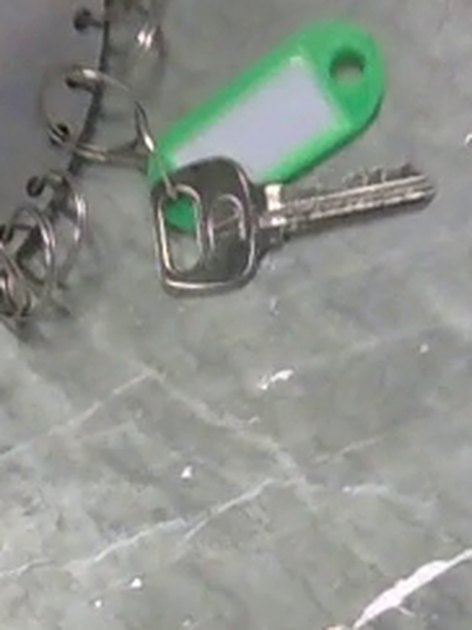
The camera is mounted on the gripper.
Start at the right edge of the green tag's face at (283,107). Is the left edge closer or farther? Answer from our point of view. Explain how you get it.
Normal (right, down, forward): (-0.18, -0.18, -0.97)
Result: Farther

